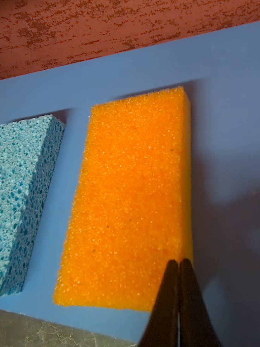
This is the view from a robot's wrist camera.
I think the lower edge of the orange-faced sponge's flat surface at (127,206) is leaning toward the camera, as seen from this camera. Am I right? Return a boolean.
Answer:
True
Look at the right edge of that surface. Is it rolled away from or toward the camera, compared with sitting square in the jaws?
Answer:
Toward
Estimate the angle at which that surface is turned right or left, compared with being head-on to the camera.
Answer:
Left by 30°
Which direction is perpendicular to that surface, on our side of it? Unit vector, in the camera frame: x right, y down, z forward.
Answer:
x=-0.48, y=-0.35, z=-0.81
